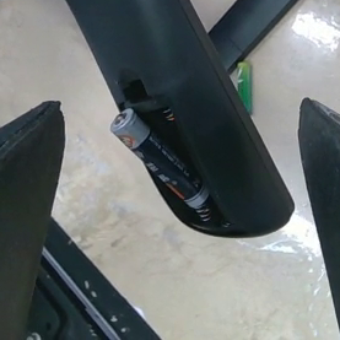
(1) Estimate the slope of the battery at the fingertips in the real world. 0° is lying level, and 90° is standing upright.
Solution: 43 degrees
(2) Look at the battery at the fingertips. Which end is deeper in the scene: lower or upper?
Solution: Lower
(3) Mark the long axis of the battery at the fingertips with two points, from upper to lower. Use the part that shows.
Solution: (117,117) and (214,214)
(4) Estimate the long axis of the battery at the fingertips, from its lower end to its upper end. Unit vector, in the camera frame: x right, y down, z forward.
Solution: x=-0.67, y=-0.66, z=-0.35
